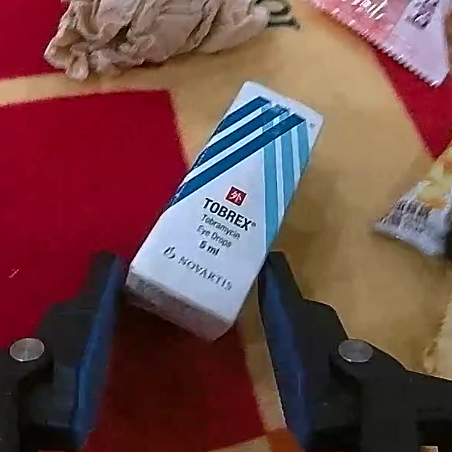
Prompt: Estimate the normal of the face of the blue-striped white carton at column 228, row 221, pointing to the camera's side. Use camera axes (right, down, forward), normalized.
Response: (0.18, -0.37, -0.91)

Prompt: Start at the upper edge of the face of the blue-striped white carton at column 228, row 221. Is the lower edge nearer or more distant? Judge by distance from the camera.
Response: Nearer

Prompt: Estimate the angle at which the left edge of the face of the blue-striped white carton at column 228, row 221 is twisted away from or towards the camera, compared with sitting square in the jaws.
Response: Towards the camera by 6 deg

